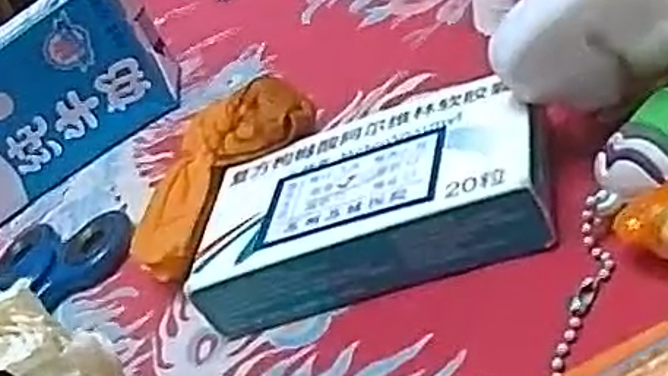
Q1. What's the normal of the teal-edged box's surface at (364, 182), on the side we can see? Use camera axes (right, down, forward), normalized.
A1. [-0.45, -0.72, -0.52]

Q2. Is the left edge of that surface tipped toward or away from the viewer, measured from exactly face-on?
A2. Away.

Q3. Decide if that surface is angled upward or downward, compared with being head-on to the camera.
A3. Up.

